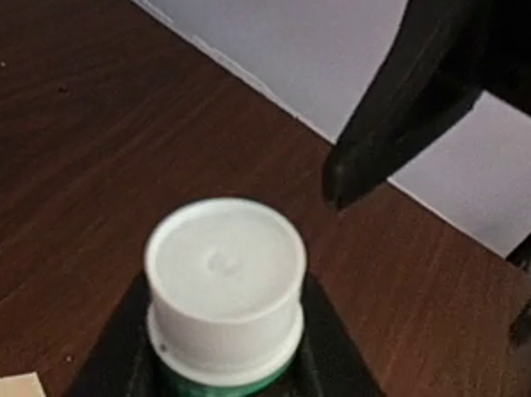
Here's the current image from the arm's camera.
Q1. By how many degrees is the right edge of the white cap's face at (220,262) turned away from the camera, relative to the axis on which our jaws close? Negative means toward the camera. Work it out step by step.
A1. Normal (right, down, forward): x=0.06, y=-0.65, z=-0.76
Line between the fingertips: x=1.00, y=-0.01, z=0.07
Result: 1

